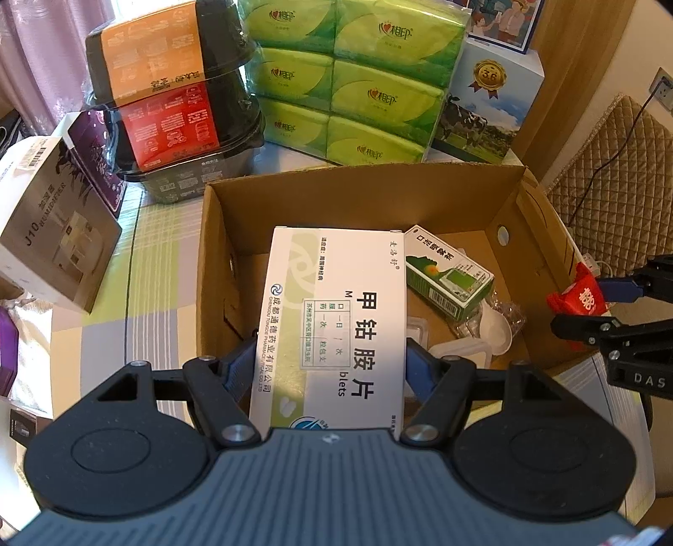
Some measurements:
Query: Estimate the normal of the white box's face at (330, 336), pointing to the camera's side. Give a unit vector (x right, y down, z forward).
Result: [-0.02, -0.36, -0.93]
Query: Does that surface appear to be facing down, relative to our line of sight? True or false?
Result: False.
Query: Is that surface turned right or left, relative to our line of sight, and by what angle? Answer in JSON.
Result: {"direction": "left", "degrees": 2}
